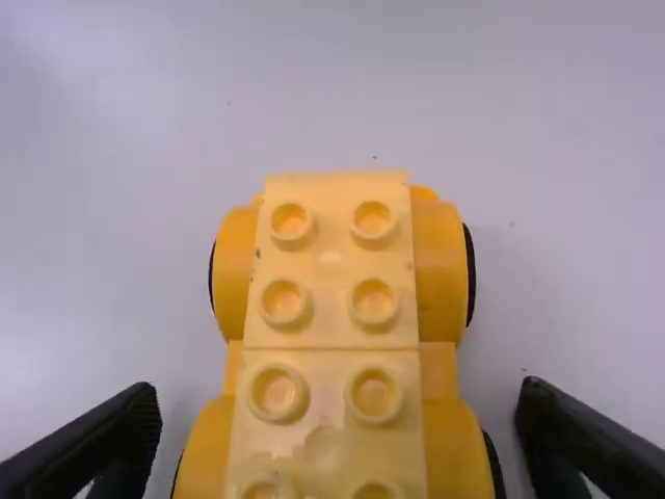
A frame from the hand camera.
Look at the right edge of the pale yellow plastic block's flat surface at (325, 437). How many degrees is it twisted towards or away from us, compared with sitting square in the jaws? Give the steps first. Normal (right, down, forward): [-0.09, -0.45, -0.89]
Line between the fingertips: [1.00, -0.01, -0.01]
Result: 4 degrees towards.
